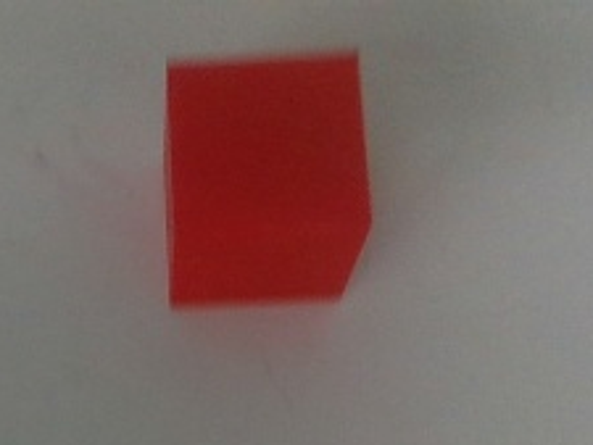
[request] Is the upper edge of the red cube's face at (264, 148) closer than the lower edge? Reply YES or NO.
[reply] NO
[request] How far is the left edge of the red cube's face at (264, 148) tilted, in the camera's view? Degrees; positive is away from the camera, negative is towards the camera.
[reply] -6
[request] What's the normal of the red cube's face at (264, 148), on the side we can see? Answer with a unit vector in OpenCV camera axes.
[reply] (0.11, -0.45, -0.89)
